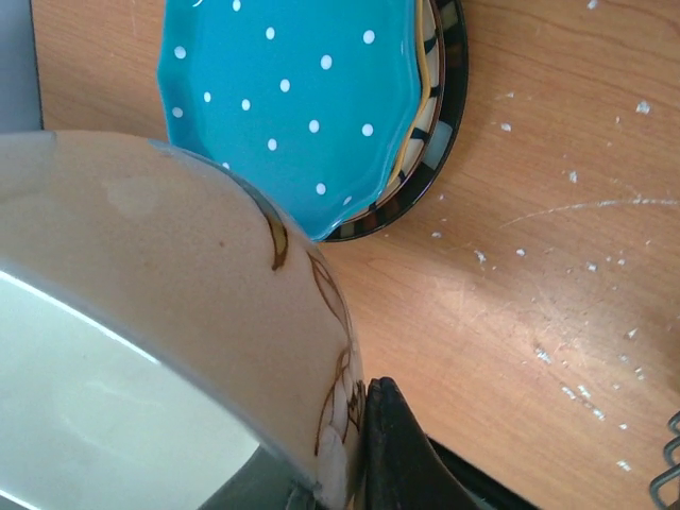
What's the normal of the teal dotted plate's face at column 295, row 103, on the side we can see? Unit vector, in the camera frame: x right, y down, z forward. x=-0.53, y=0.25, z=-0.81
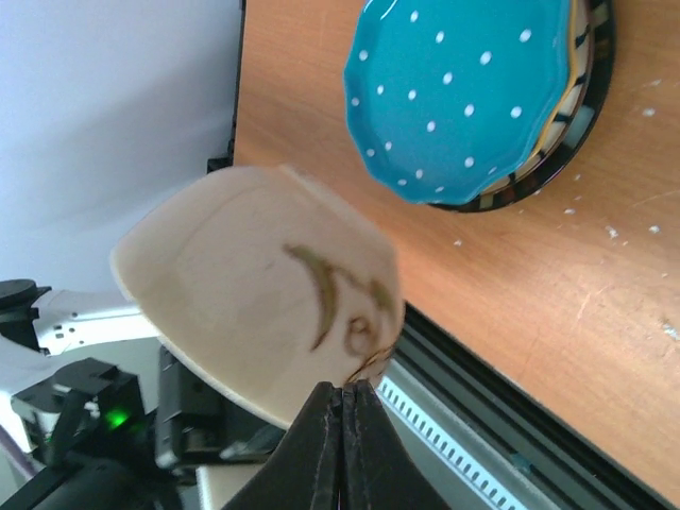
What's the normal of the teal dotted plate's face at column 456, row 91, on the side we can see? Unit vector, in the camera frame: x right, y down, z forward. x=-0.75, y=0.16, z=-0.64
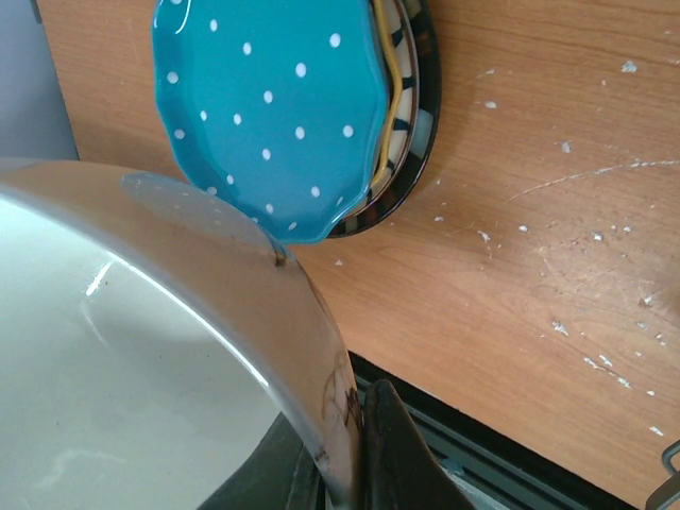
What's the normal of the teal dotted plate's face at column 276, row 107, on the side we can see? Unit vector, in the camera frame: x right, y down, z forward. x=-0.58, y=0.36, z=-0.73
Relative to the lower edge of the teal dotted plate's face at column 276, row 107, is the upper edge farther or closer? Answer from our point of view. Closer.
